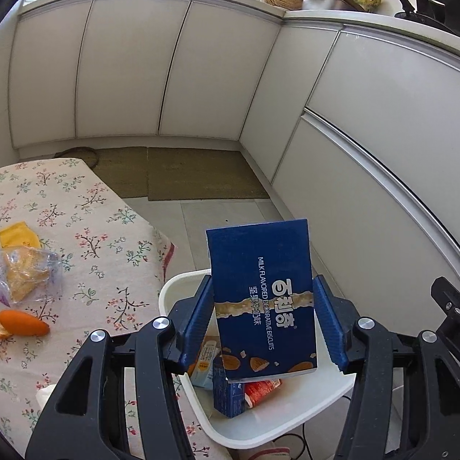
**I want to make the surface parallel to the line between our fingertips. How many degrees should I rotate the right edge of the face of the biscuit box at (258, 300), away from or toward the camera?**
Turn it toward the camera by 2 deg.

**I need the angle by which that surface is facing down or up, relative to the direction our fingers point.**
Up by 24 deg.

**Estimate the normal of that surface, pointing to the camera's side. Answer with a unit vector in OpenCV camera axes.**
[-0.11, -0.13, -0.99]

